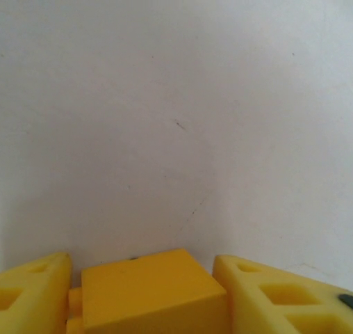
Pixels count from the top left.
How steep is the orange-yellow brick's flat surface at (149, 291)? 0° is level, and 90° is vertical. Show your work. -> Normal (right, down, forward): [-0.07, -0.99, -0.11]
Up: [0.38, 0.08, -0.92]
Result: 90°
